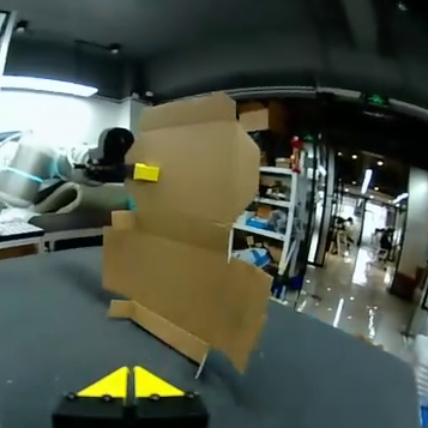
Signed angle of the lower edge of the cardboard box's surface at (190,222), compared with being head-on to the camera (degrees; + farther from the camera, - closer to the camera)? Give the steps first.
Normal (right, down, forward): x=-0.56, y=-0.04, z=-0.83
Result: -1
